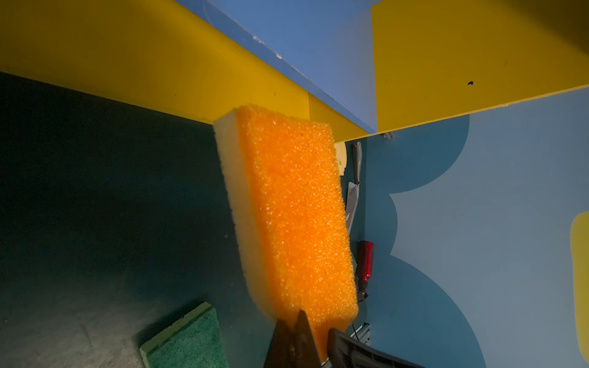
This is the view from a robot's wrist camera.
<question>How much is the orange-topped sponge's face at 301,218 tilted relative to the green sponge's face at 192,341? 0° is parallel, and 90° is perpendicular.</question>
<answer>11°</answer>
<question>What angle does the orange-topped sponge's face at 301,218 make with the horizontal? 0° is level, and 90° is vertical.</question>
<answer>10°</answer>
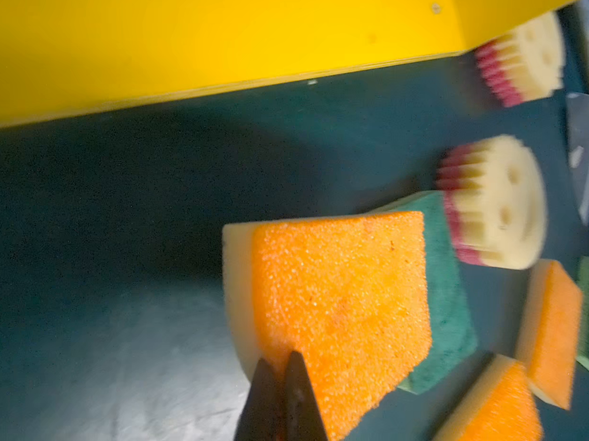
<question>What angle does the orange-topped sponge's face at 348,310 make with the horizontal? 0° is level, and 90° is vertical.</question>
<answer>8°</answer>
